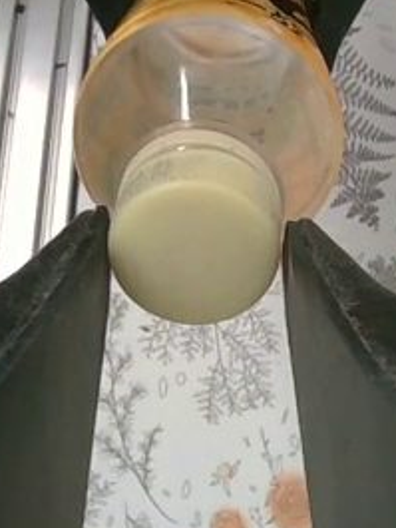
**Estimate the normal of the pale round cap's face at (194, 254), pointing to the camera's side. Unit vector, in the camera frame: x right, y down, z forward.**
[0.03, 0.56, -0.83]

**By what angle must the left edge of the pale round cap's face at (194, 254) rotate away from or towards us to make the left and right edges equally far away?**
turn it 1 deg away from us

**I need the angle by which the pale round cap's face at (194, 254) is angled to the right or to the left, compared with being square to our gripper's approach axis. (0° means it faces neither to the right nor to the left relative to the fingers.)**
2 deg right

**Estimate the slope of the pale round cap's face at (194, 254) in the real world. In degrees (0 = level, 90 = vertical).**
43 deg

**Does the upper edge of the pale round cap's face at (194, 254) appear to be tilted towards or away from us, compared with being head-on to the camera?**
towards

